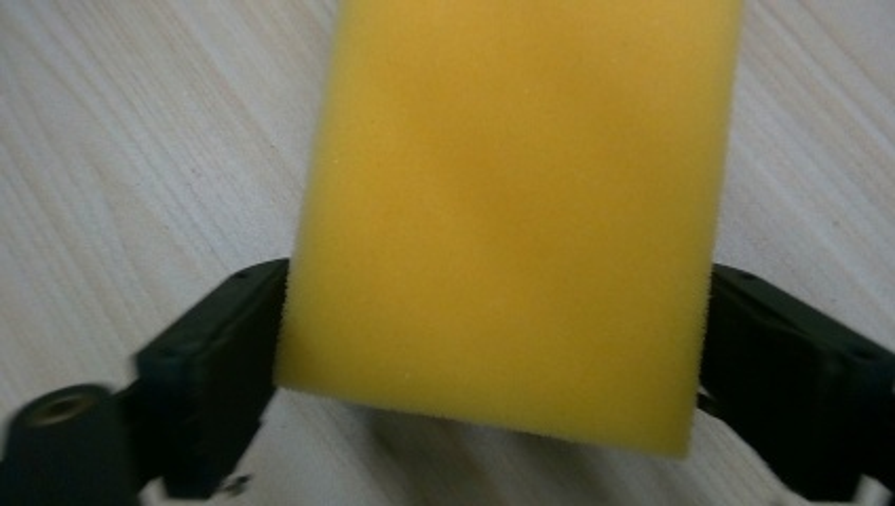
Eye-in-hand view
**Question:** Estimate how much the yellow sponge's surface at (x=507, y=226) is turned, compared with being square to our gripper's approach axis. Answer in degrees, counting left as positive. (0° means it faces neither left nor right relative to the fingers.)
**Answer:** 4

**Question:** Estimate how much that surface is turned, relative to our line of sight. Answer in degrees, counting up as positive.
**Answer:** 7

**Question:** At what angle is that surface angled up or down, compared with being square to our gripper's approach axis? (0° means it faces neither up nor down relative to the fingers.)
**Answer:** up by 21°

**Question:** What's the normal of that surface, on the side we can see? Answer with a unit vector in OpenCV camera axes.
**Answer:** [-0.06, -0.06, -1.00]

